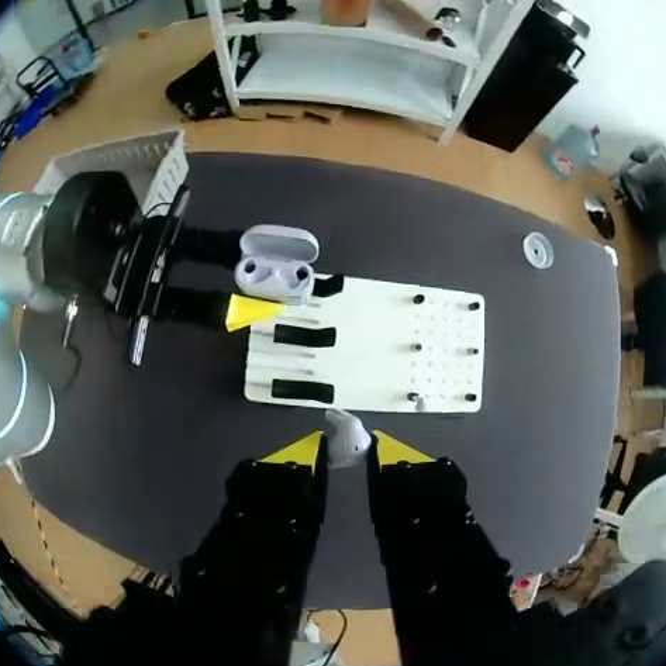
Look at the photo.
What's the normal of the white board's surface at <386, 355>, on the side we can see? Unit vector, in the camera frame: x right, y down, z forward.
[0.06, -0.12, -0.99]
